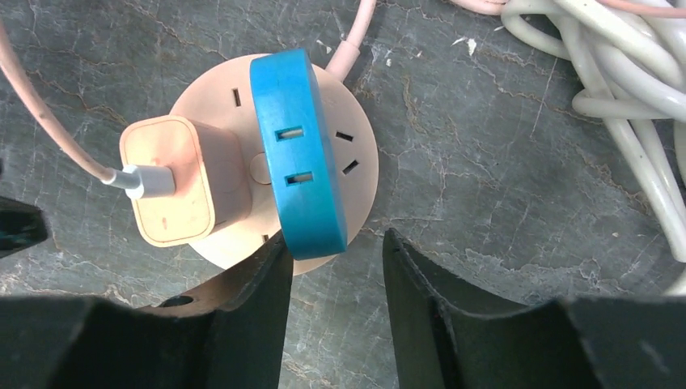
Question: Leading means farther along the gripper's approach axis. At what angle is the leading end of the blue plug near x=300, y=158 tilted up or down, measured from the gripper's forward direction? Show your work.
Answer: Ends: upper x=276, y=53; lower x=322, y=256
Axis, lower to upper (right, down, forward): (-0.21, -0.97, -0.07)
Fingers: (0.00, -0.77, 0.63)
Result: 43° up

